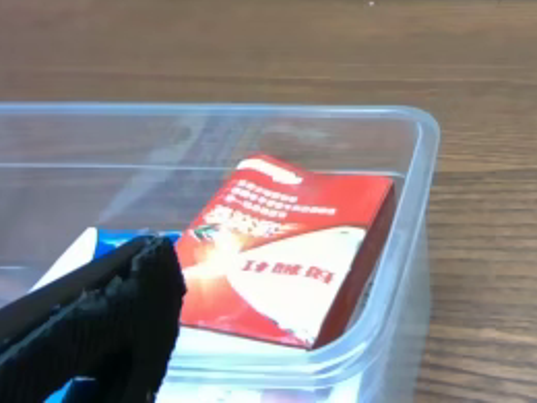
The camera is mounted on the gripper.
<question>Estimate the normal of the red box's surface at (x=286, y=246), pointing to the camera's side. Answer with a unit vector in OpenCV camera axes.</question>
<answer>(-0.15, -0.77, -0.63)</answer>
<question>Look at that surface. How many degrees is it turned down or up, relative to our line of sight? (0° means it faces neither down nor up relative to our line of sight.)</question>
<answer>up by 47°</answer>
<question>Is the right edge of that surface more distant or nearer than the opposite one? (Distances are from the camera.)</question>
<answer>nearer</answer>
